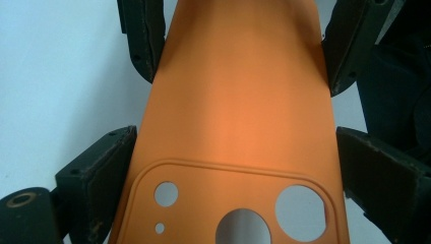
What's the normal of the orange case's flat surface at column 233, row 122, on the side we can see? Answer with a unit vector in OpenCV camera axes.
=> [0.05, -0.44, -0.90]
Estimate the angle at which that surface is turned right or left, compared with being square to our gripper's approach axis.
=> Right by 4 degrees
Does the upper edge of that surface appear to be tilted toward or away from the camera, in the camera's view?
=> Away
